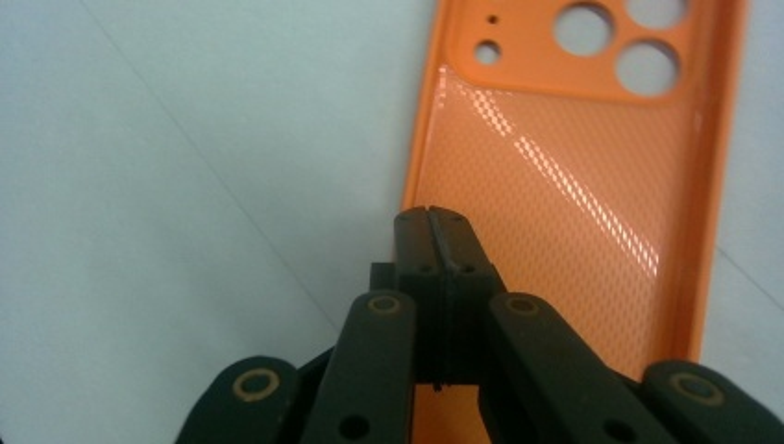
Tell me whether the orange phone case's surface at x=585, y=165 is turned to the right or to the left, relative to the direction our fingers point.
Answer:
To the left
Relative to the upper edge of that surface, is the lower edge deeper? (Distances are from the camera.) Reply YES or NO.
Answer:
NO
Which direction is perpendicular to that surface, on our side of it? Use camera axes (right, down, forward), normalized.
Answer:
[-0.14, -0.11, -0.98]
